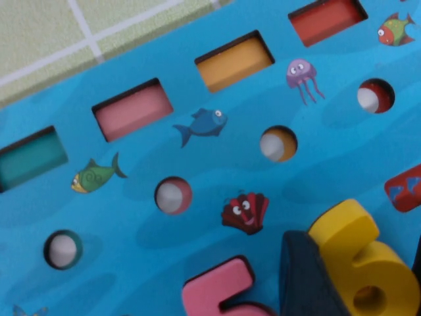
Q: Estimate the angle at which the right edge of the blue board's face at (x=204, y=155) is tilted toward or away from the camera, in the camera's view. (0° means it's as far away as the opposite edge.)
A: 1 deg toward
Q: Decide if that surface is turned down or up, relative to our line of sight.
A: up
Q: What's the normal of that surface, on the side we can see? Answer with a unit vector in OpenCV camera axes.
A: (0.00, -0.22, -0.98)
